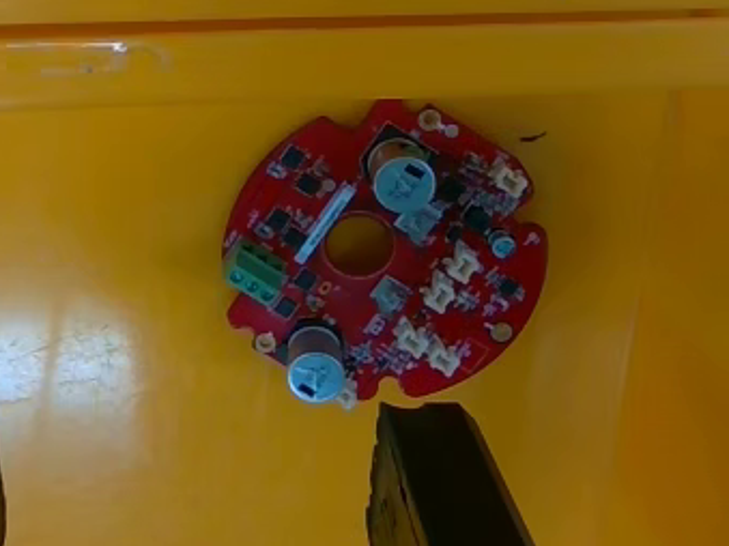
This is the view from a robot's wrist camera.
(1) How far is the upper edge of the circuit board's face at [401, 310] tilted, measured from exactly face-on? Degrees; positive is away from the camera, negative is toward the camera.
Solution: -32
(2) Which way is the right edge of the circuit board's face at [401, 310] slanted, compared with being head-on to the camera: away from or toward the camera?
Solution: away
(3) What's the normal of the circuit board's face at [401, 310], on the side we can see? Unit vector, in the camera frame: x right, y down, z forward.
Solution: [0.12, 0.50, -0.86]
